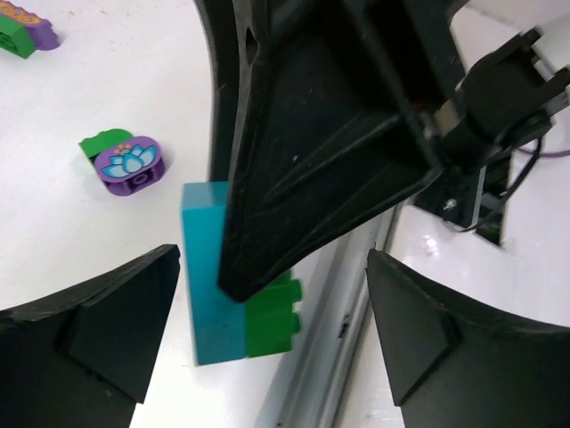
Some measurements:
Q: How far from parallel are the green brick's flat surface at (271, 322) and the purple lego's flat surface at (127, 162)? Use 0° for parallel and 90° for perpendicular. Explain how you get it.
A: Normal (right, down, forward): [0.22, 0.31, -0.92]
Other normal: [0.18, -0.39, -0.91]
Result: 41 deg
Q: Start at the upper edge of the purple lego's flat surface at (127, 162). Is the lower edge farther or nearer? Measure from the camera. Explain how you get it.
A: Normal (right, down, forward): [0.18, -0.39, -0.91]
Result: Nearer
